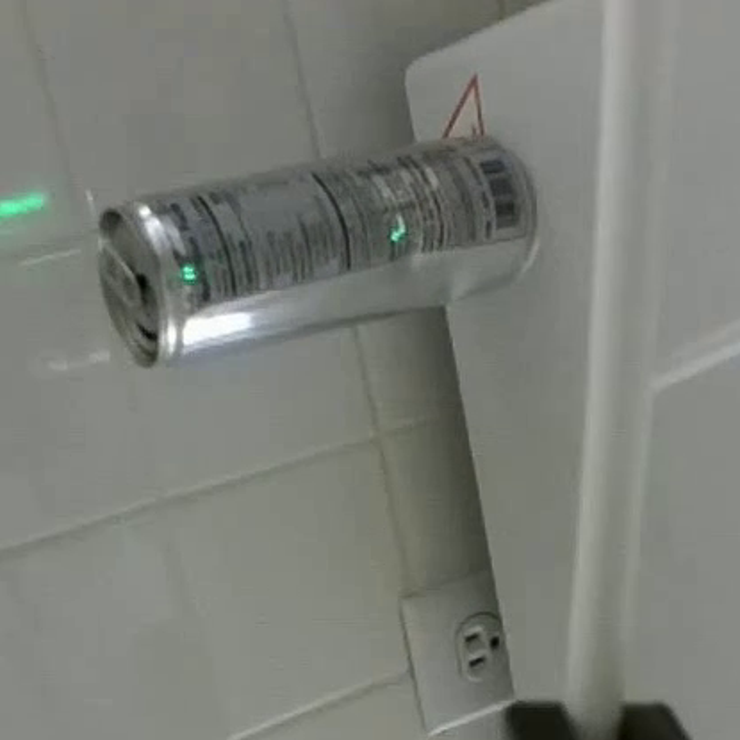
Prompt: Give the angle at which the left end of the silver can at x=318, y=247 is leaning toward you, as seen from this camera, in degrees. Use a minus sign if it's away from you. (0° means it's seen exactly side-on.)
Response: 28

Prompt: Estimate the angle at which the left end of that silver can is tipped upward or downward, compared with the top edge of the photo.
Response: Down by 12°.

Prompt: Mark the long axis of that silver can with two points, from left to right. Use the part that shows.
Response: x=101, y=295 and x=537, y=199

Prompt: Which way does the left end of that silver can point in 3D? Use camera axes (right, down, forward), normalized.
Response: [-0.85, 0.22, -0.47]

